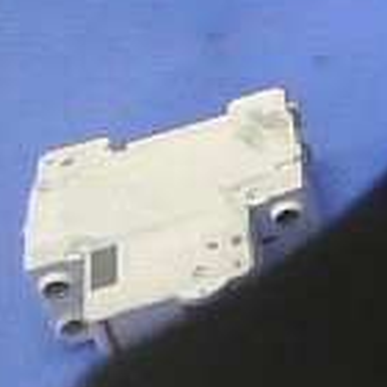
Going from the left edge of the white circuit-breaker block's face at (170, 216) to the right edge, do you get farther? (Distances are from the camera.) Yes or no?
No.
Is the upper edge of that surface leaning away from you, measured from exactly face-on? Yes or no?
Yes.
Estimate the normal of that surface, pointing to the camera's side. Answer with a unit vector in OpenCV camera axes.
(-0.25, -0.63, -0.73)
